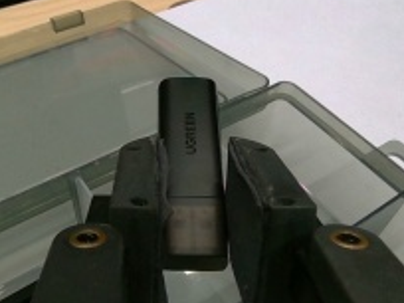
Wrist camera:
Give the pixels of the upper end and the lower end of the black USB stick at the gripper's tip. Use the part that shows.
185,78 and 200,270
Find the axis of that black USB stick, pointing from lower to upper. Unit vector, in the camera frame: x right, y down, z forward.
x=-0.08, y=-0.85, z=0.52
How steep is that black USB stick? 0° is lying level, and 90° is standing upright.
10 deg
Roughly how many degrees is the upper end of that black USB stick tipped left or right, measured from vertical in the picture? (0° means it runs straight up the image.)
Left by 4 deg
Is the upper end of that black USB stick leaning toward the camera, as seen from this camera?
Nope
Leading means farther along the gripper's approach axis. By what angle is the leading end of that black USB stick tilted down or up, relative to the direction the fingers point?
Up by 44 deg
